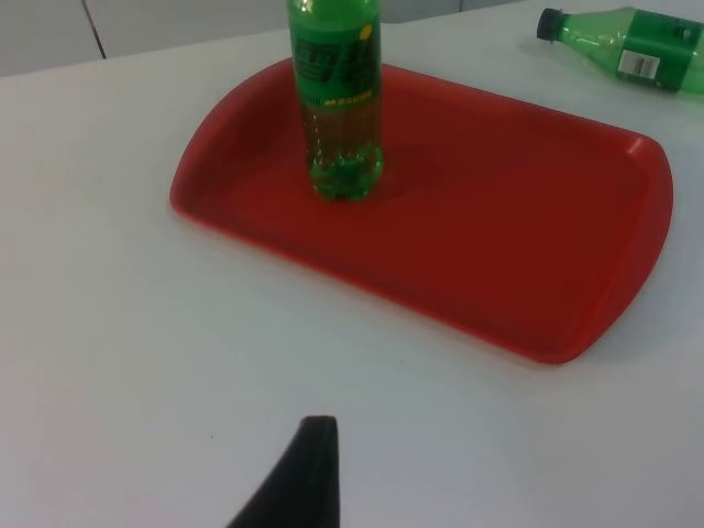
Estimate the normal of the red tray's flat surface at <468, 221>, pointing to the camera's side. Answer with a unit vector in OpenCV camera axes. [-0.04, -0.65, -0.76]
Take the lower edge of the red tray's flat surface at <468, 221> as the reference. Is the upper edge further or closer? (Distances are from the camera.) further
